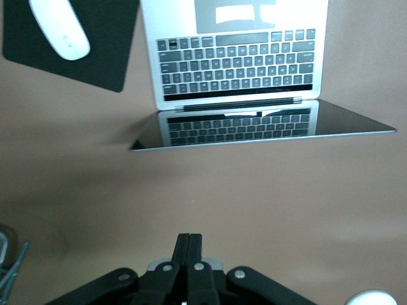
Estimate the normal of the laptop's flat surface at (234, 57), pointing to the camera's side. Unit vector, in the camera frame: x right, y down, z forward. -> (0.03, 0.34, -0.94)
